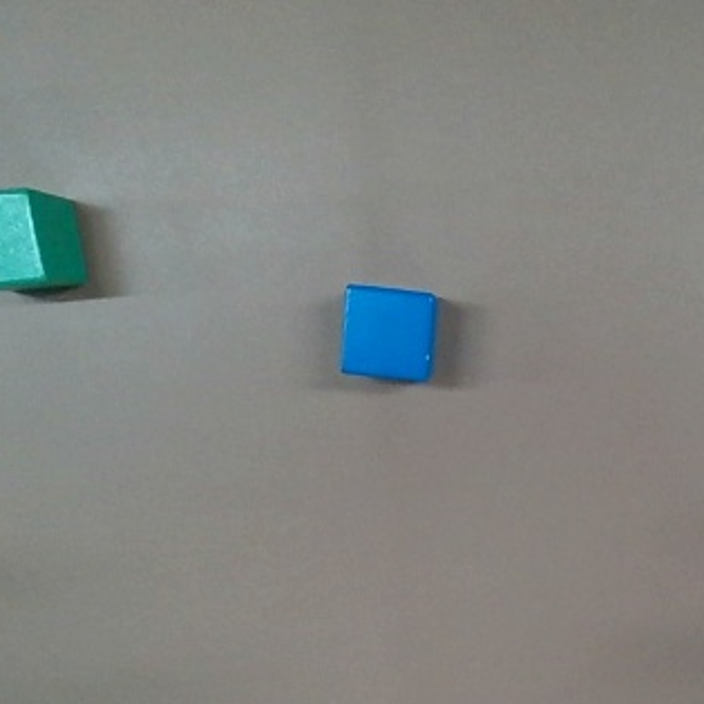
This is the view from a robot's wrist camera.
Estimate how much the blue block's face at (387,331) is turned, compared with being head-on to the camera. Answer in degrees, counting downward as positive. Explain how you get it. Normal (right, down, forward): x=-0.16, y=0.02, z=-0.99
Result: 0
